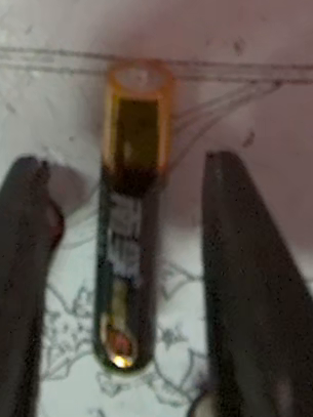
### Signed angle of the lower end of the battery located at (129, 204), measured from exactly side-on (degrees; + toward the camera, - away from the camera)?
-33

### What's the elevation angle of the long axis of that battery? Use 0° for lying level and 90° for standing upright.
5 degrees

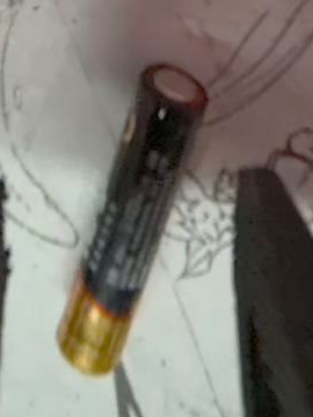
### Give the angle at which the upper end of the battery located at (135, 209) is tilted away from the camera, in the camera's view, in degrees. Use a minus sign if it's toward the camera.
-35

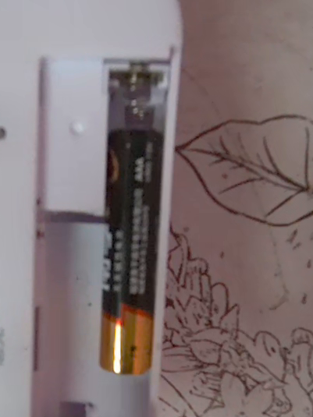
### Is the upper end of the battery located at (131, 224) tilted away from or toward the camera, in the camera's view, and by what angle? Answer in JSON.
{"direction": "toward", "degrees": 3}

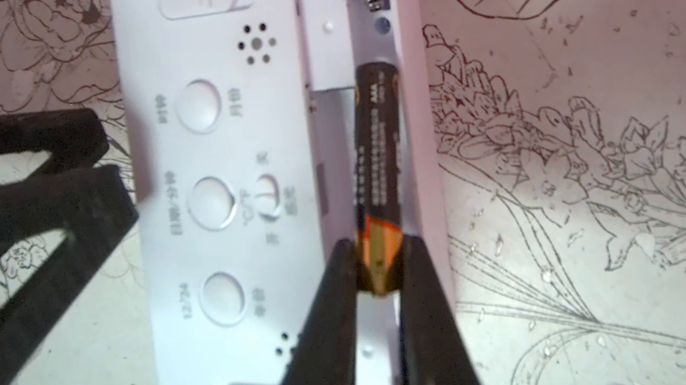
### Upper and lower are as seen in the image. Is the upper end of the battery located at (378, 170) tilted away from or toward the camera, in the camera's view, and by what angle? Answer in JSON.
{"direction": "away", "degrees": 5}

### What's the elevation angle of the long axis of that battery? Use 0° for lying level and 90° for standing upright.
24 degrees

